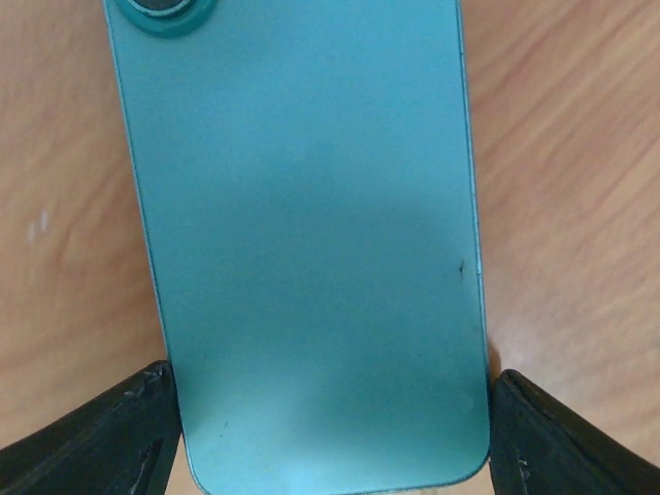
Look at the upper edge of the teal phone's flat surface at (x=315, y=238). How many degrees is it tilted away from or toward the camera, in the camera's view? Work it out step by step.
Normal (right, down, forward): (-0.01, 0.15, -0.99)
Result: 7 degrees toward the camera.
